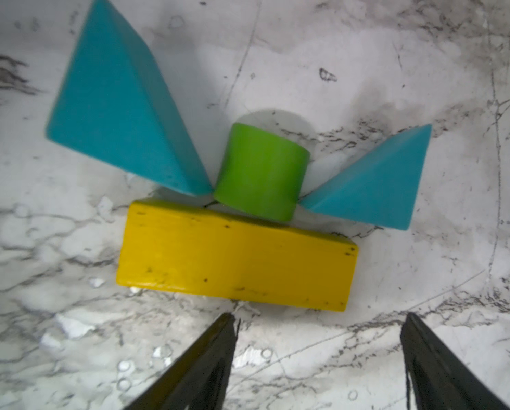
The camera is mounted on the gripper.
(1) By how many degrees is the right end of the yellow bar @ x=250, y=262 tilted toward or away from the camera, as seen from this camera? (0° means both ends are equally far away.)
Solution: 0°
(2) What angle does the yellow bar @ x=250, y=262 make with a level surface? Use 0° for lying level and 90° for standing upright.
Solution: 1°
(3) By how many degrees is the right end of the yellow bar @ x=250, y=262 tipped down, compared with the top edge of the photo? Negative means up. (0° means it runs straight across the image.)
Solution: 9
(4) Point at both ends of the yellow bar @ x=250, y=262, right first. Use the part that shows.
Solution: x=355, y=278 and x=116, y=242
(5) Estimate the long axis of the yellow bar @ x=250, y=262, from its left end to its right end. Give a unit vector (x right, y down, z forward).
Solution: [0.98, 0.20, -0.03]
